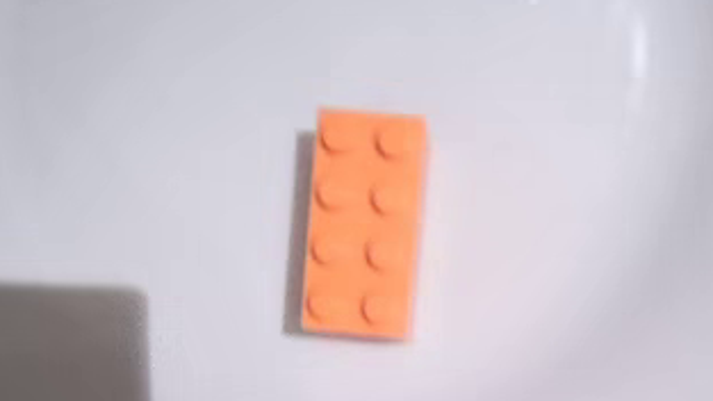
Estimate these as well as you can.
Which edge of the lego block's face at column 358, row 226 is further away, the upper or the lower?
Upper
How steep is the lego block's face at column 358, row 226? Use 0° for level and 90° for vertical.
8 degrees
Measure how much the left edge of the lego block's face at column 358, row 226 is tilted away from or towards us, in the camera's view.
2 degrees away
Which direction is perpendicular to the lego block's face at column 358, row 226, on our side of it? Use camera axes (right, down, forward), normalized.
x=-0.04, y=-0.29, z=-0.96
